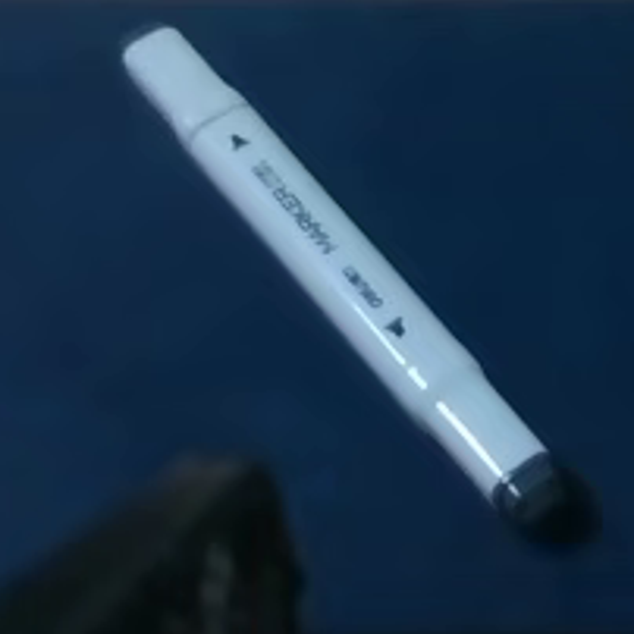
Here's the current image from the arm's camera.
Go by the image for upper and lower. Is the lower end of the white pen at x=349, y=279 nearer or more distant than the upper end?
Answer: nearer
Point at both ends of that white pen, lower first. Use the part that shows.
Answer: x=550, y=513 and x=138, y=36
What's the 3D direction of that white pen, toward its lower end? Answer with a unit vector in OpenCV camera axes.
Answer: (0.52, 0.64, -0.56)
